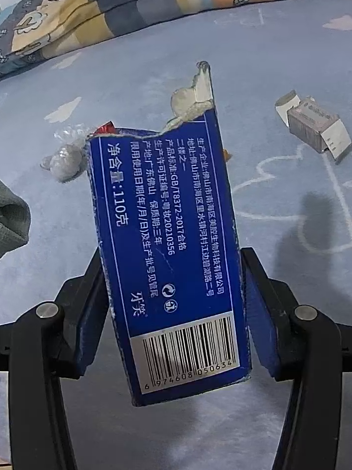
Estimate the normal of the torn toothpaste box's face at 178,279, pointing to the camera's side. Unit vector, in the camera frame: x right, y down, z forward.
(0.25, -0.01, -0.97)
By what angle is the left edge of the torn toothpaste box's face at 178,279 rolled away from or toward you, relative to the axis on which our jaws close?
14° toward
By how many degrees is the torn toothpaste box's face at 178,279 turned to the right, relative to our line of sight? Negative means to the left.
15
